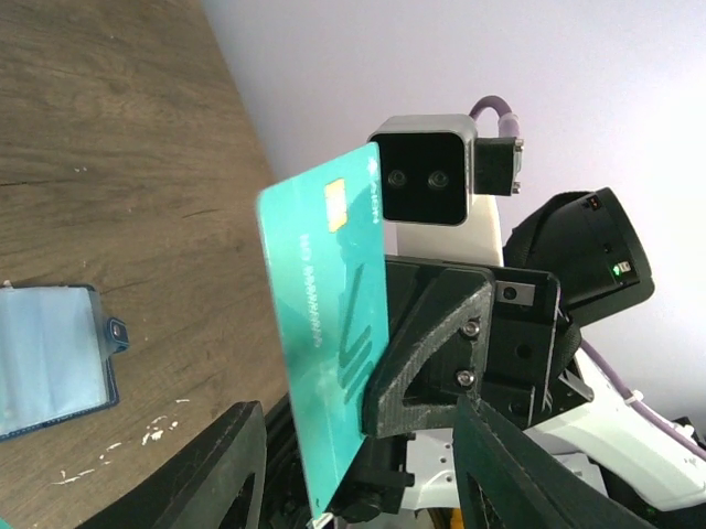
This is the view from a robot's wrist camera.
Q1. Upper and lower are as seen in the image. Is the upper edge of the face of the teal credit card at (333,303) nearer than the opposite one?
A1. Yes.

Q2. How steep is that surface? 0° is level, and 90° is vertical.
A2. 25°.

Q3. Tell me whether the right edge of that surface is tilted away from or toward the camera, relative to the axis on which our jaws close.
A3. Away.

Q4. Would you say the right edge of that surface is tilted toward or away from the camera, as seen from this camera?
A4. Away.

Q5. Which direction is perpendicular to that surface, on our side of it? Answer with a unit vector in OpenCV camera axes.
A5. [0.89, 0.12, -0.45]

